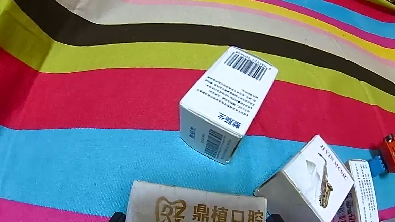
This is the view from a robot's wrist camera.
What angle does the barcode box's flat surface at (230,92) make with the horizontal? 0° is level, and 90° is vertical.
2°

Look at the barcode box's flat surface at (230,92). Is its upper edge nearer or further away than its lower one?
further away

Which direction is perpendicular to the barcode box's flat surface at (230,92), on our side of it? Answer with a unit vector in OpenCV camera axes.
[0.07, -0.57, -0.82]

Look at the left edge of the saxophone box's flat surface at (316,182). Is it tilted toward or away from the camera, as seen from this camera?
toward

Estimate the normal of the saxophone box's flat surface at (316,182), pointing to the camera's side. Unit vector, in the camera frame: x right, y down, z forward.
[0.12, -0.58, -0.81]

